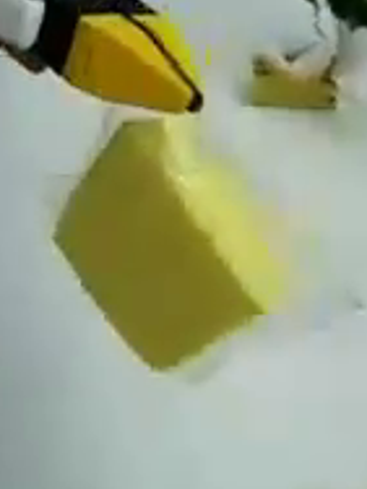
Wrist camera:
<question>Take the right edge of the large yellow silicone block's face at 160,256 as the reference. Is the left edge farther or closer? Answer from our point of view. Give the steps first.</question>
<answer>Normal (right, down, forward): x=-0.61, y=0.30, z=-0.74
Result: Farther.</answer>
